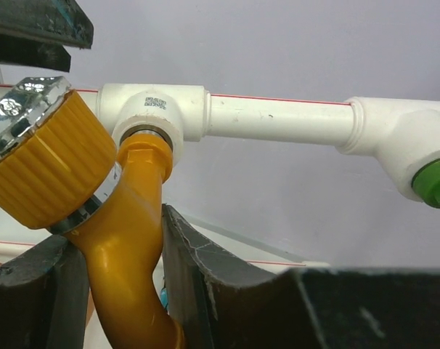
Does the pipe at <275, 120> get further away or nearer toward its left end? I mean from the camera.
nearer
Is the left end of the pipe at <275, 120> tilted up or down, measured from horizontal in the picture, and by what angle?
up by 4 degrees
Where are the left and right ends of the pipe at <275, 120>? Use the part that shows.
<208, 116> and <353, 125>
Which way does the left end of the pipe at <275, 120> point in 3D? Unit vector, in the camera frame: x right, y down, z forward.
(-0.98, -0.08, -0.17)
